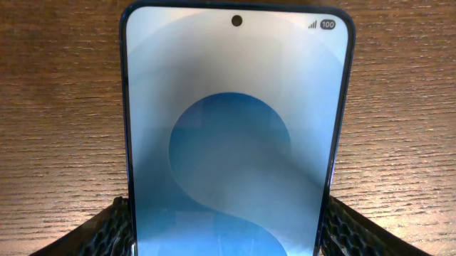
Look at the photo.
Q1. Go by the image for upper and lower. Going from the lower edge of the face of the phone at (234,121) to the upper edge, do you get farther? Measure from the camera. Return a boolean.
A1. false

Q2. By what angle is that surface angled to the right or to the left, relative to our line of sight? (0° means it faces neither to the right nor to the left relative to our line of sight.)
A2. to the right by 4 degrees

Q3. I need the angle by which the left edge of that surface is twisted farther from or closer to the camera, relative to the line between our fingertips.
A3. closer to the camera by 2 degrees

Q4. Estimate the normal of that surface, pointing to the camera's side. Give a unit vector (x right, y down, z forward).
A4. x=0.04, y=0.24, z=-0.97

